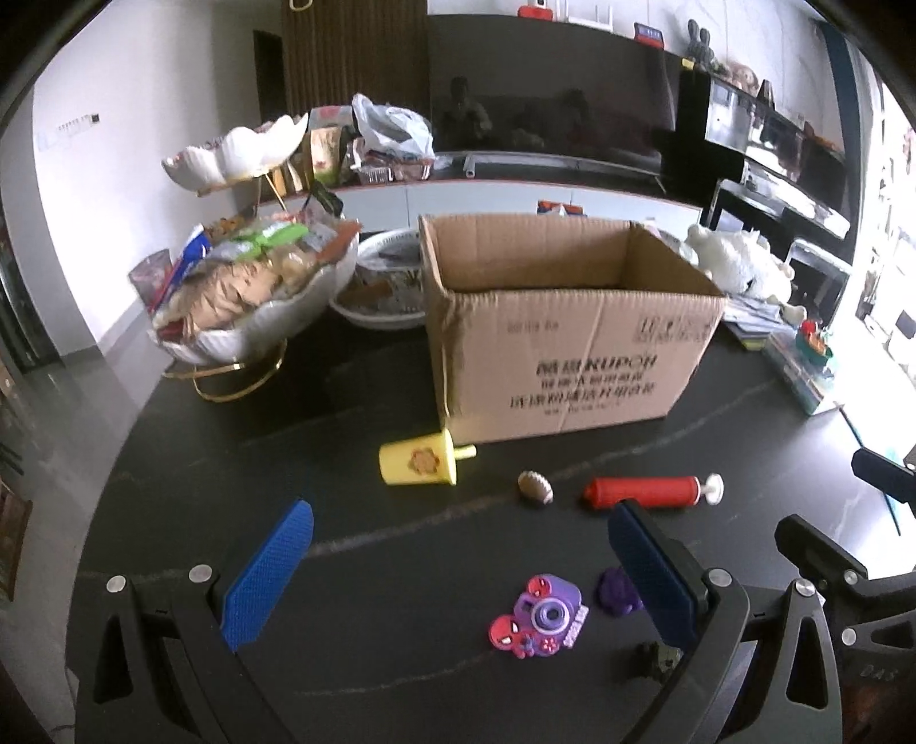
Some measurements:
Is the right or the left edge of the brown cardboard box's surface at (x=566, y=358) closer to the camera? left
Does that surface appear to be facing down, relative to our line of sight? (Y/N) Y
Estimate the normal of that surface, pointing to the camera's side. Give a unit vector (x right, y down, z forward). (0.13, 0.70, -0.70)
